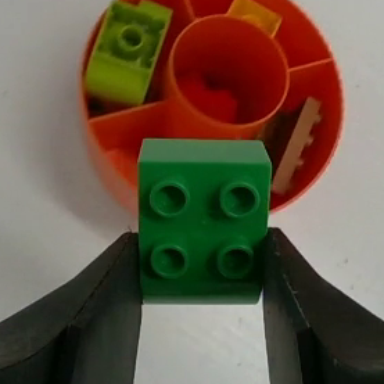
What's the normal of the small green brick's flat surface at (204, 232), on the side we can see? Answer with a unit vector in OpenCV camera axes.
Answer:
[0.02, 0.24, -0.97]
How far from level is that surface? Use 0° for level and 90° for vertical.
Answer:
28 deg
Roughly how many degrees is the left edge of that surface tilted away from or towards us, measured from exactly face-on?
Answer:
towards by 3 deg
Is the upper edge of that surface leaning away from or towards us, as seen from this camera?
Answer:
towards
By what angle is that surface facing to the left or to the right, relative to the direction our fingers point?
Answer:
right by 6 deg
